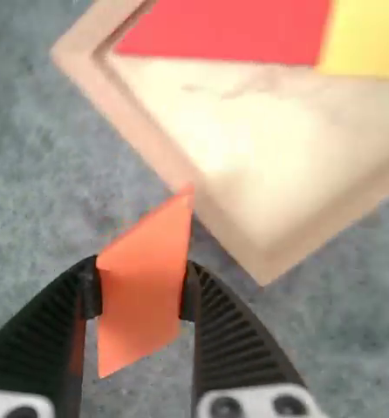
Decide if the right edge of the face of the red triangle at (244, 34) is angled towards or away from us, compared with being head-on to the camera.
away from us
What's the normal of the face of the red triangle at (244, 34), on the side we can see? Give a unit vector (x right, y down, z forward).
x=0.12, y=0.40, z=-0.91
